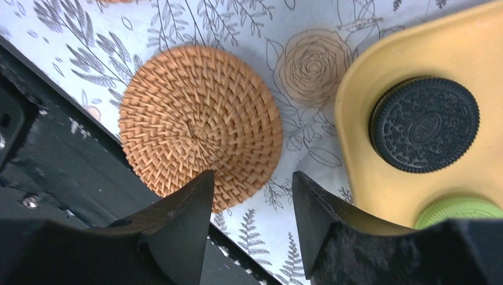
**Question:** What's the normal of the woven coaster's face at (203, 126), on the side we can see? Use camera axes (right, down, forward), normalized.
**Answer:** [-0.16, 0.26, -0.95]

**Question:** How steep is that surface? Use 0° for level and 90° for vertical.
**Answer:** 1°

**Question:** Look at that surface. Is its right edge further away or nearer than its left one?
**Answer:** nearer

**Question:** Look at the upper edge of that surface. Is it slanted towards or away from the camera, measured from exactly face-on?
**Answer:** towards the camera

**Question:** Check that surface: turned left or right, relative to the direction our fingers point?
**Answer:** left

